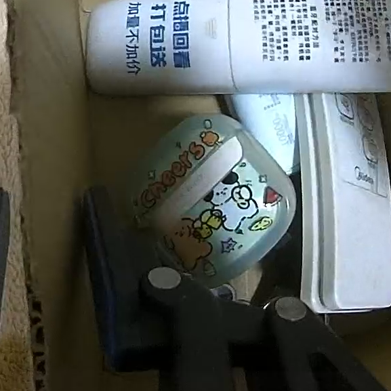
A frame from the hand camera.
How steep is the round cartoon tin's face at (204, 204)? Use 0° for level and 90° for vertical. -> 19°
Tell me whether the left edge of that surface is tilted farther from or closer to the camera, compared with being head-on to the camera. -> Farther
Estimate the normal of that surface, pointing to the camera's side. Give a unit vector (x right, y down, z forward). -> (-0.17, 0.07, -0.98)
